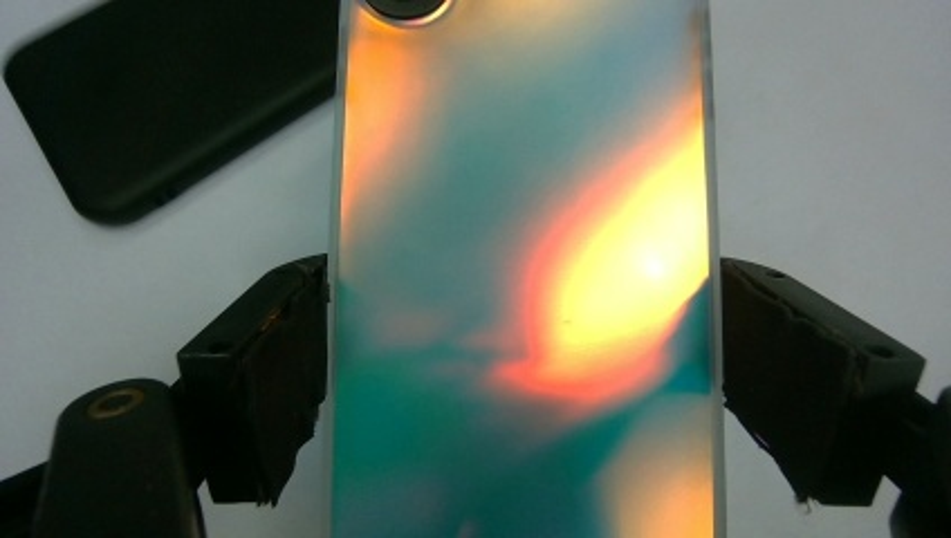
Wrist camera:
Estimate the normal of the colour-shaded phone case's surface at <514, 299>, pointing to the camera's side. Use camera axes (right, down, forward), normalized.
x=0.00, y=-0.05, z=-1.00
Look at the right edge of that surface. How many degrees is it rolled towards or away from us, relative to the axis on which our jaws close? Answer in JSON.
{"direction": "none", "degrees": 0}
